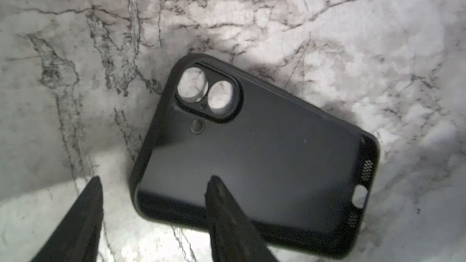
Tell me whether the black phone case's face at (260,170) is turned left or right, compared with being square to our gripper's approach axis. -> right
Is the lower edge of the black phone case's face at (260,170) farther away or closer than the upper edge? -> farther away
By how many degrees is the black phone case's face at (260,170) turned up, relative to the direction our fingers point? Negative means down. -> 23
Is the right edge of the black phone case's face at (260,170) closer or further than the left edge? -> further
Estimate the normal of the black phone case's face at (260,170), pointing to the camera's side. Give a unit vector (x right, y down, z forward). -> (0.56, 0.30, -0.77)
